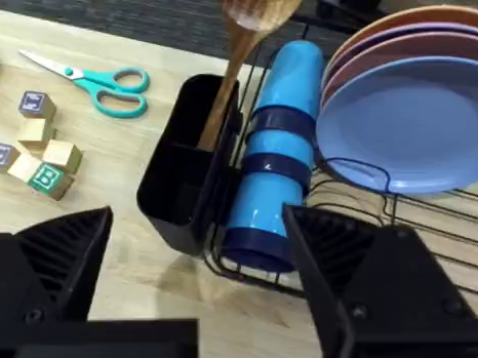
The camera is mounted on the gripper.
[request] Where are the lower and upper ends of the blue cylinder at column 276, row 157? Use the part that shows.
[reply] column 251, row 266 and column 302, row 40
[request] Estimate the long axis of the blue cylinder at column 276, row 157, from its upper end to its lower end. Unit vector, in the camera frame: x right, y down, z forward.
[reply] [-0.23, 0.89, -0.39]
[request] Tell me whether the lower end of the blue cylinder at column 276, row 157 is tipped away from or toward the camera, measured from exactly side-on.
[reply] Toward
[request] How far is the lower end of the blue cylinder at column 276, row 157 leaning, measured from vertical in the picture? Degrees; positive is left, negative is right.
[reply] 13
